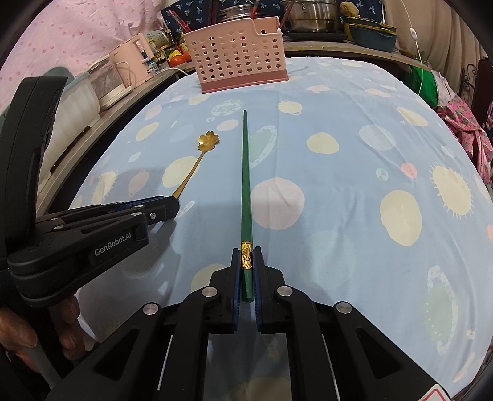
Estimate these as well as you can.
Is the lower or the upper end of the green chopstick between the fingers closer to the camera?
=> The lower end.
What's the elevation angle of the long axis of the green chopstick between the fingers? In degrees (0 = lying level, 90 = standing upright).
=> 2°.
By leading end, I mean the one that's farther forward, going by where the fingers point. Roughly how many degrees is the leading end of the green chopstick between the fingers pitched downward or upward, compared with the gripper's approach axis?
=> 38° upward.
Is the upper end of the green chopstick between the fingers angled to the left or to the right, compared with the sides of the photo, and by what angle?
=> 1° to the left.
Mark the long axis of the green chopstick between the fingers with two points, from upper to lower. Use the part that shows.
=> (245, 110) and (247, 301)
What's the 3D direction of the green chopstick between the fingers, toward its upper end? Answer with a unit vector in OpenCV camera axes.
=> (-0.01, -0.77, 0.63)
